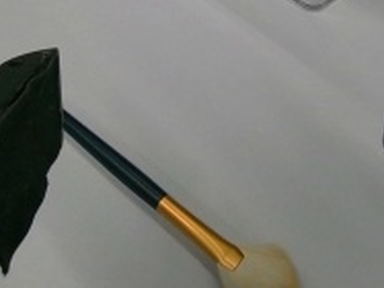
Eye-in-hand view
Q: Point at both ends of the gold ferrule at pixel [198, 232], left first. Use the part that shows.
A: [160, 201] and [239, 265]
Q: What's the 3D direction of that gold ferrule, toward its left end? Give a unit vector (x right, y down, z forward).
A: (-0.77, -0.53, 0.35)
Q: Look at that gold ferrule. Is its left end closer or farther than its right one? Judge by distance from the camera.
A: Farther
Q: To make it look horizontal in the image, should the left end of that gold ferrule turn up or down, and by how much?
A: Turn it 39 degrees down
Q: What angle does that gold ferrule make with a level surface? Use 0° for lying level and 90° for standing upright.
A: 1 degree
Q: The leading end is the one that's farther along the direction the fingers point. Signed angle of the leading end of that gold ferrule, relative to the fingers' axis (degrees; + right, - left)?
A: -52
